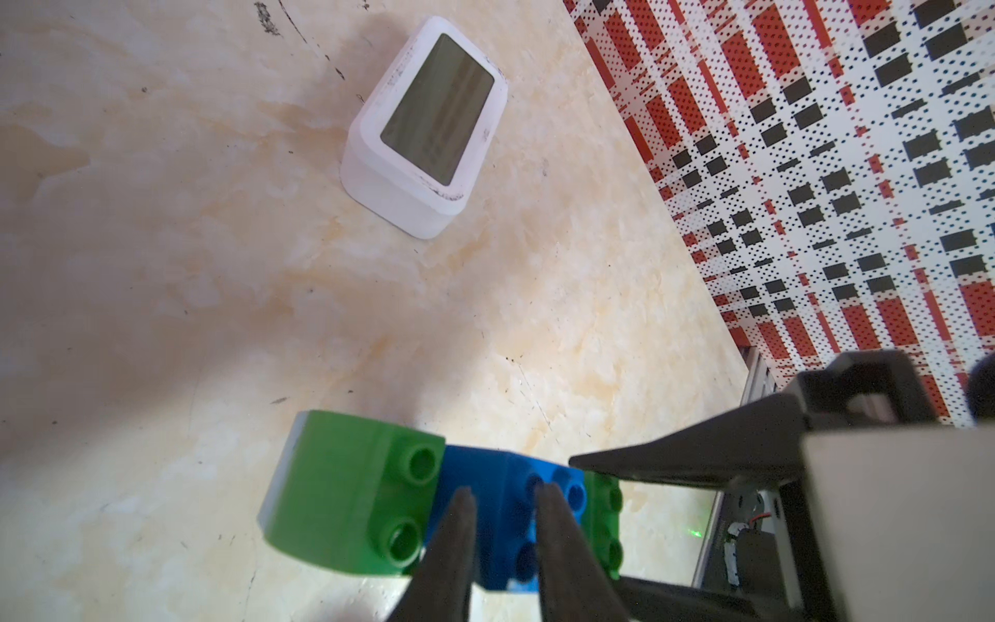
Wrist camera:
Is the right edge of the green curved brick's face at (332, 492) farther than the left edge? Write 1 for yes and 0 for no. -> 0
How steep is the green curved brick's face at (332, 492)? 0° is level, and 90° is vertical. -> 55°
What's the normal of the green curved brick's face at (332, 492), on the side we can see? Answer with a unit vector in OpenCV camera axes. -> (-0.34, -0.39, -0.86)
